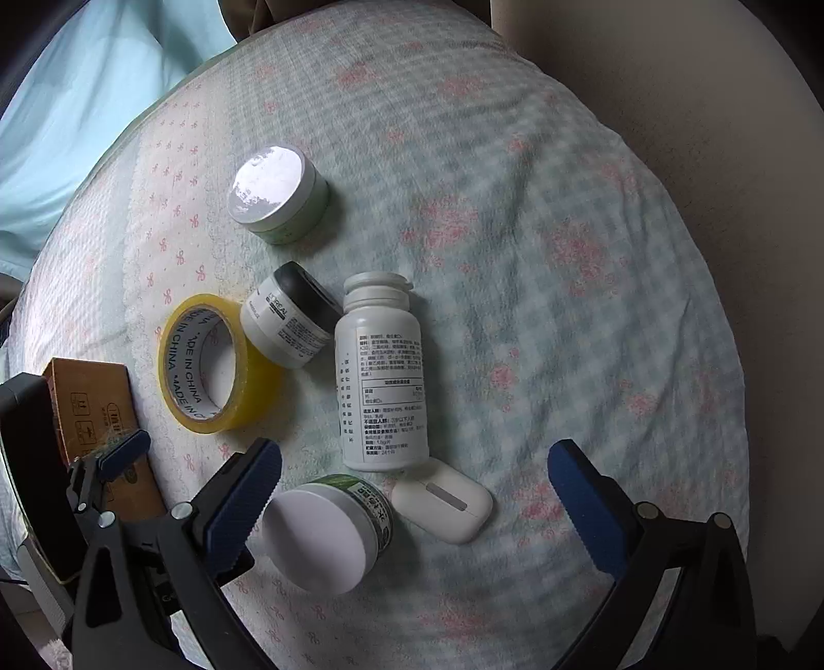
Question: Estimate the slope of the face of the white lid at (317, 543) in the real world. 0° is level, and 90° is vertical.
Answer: 5°

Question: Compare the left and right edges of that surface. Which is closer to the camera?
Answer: right

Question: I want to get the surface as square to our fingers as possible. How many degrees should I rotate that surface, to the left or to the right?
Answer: turn it 12° right

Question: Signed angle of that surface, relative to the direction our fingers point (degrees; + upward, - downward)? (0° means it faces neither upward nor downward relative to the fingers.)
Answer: 24

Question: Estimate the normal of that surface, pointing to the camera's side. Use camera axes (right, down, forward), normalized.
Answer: x=-0.19, y=-0.21, z=-0.96

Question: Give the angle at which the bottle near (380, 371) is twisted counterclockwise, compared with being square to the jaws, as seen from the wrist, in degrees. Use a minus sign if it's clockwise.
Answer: 4

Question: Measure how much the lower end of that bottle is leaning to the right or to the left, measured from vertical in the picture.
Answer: 3° right

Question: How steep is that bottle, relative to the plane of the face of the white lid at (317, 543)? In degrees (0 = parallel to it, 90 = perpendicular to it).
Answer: 1°

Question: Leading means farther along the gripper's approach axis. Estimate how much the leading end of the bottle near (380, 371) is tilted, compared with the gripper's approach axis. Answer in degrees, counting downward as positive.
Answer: -64

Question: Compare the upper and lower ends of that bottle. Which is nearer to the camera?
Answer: lower

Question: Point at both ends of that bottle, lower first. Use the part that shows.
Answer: (386, 471) and (376, 271)

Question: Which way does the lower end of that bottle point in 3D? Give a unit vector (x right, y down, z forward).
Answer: x=0.07, y=0.97, z=-0.25

